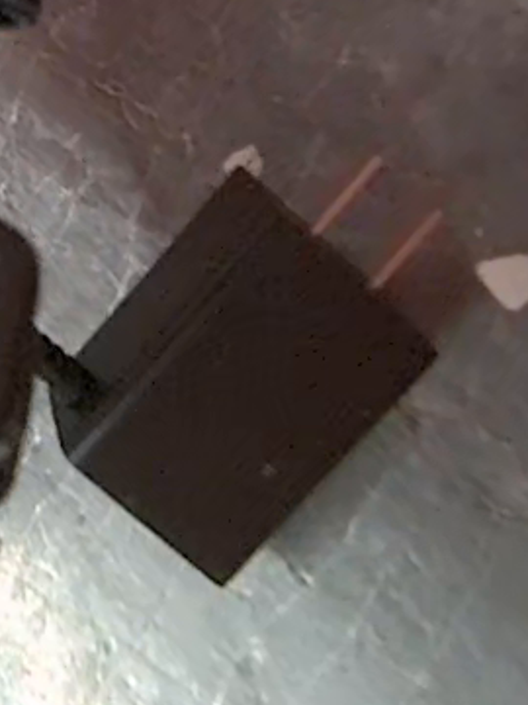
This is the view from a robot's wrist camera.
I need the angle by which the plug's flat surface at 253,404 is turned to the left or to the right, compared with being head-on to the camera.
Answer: 16° right
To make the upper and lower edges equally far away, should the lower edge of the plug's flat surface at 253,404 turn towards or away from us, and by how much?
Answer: Turn it 24° towards us
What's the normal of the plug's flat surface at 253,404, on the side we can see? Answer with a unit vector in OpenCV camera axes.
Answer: (0.26, 0.37, -0.89)
